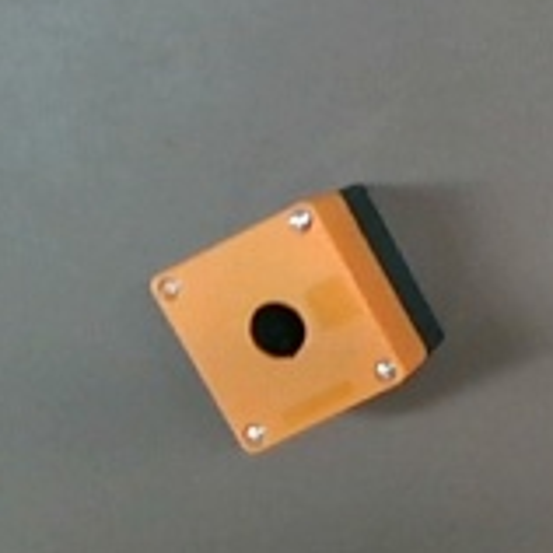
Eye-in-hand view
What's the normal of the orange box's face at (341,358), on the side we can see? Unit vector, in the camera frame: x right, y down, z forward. (-0.34, 0.19, -0.92)
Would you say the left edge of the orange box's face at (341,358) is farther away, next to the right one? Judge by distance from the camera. yep
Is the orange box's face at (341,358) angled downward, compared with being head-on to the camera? yep
